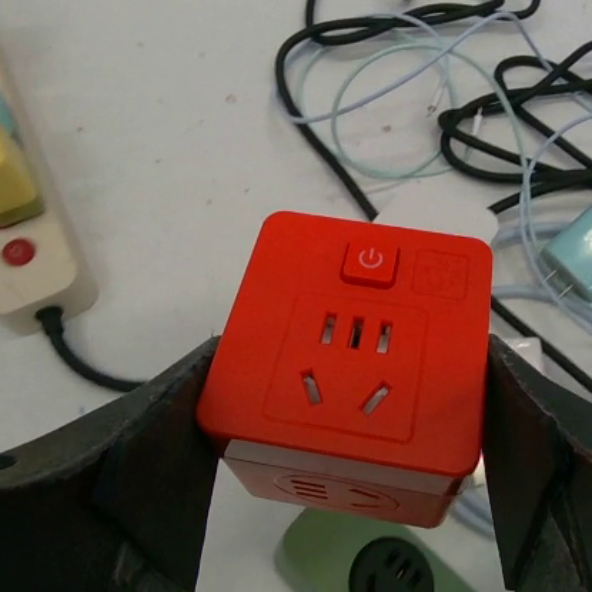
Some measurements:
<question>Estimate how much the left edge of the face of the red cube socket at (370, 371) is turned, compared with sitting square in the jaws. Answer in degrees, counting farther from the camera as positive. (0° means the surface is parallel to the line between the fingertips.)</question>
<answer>0</answer>
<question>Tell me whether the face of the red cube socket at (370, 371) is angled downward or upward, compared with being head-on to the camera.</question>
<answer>up</answer>
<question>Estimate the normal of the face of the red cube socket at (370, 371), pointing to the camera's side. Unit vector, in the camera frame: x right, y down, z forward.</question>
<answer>[-0.13, -0.44, -0.89]</answer>
